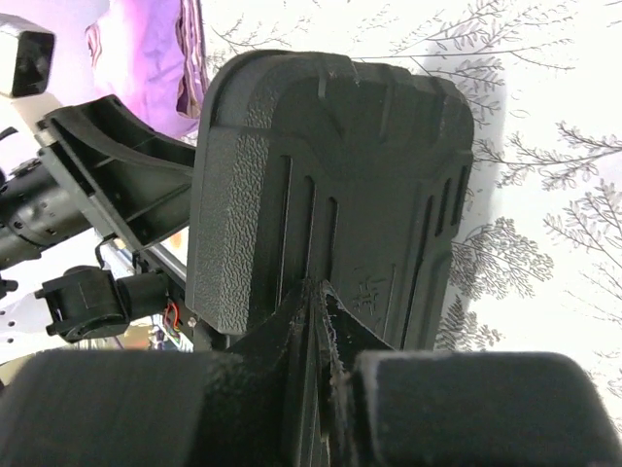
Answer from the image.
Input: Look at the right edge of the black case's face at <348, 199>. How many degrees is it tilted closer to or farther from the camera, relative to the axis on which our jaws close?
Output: 43° farther from the camera
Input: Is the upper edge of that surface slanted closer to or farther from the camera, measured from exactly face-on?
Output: closer to the camera
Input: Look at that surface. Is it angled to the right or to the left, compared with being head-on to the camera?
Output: to the right
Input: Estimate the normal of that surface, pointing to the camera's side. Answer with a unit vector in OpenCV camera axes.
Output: [0.66, 0.25, -0.71]
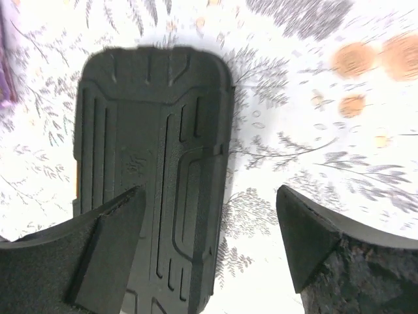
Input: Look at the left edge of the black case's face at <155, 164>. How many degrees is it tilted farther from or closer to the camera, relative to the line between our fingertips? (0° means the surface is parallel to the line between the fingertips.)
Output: 16° farther from the camera
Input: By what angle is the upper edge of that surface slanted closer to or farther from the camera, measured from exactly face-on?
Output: 8° closer to the camera
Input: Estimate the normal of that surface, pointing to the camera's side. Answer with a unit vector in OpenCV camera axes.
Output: [-0.29, 0.10, -0.95]
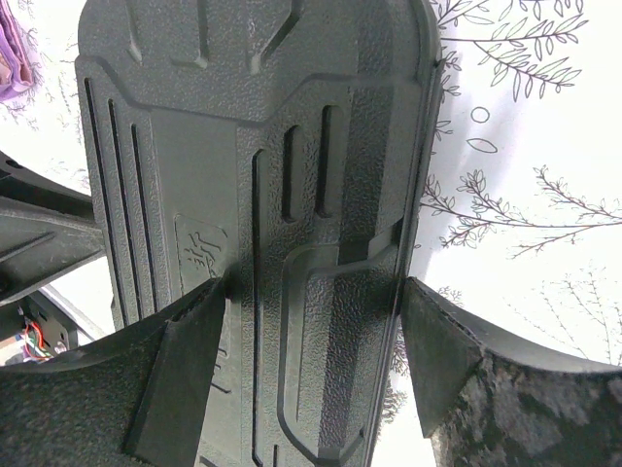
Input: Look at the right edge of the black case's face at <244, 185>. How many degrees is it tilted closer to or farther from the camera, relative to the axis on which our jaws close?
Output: 31° closer to the camera
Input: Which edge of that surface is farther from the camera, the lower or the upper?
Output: the lower edge
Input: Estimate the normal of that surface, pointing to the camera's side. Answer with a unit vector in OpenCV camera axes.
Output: [-0.53, 0.27, -0.80]
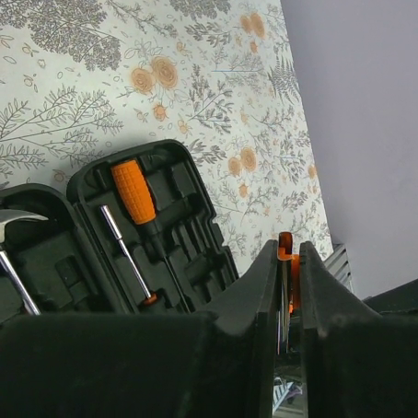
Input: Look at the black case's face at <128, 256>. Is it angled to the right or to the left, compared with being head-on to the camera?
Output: to the right
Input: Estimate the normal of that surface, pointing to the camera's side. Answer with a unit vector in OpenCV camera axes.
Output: [0.74, -0.10, -0.66]
